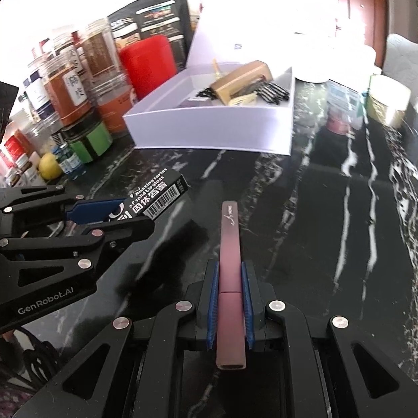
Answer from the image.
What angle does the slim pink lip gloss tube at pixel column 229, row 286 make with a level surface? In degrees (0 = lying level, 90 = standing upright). 7 deg
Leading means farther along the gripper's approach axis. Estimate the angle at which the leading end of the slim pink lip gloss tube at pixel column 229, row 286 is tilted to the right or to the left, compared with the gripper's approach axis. 0 deg
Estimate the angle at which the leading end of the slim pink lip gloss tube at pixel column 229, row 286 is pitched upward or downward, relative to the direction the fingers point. 32 deg up
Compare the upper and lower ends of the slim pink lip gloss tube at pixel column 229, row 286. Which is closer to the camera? lower
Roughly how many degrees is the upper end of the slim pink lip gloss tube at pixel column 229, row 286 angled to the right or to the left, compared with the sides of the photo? 0 deg
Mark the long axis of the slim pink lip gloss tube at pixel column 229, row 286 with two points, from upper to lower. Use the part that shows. column 229, row 201 and column 230, row 369
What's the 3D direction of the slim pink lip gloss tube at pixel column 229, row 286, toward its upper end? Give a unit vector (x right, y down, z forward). [0.07, -0.72, 0.69]
